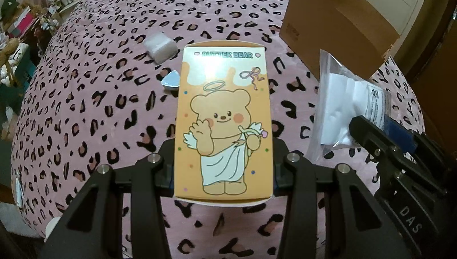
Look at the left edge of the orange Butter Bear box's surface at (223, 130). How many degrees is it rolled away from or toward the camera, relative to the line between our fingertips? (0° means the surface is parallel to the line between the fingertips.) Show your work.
Normal (right, down, forward): x=0.05, y=-0.13, z=-0.99
Line between the fingertips: x=1.00, y=0.00, z=0.04
Result: toward by 1°
